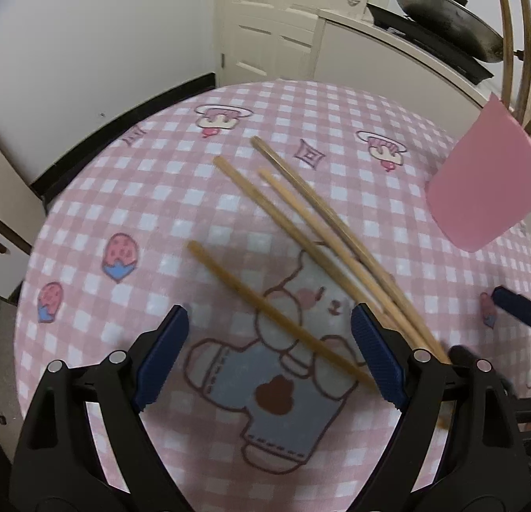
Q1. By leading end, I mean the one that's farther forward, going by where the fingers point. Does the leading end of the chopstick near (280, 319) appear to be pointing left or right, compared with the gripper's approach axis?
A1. Left

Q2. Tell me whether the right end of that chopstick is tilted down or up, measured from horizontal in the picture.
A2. Down

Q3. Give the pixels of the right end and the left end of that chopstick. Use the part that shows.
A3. (378, 386) and (187, 244)

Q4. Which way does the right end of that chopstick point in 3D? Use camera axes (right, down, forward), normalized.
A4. [0.79, 0.59, -0.18]

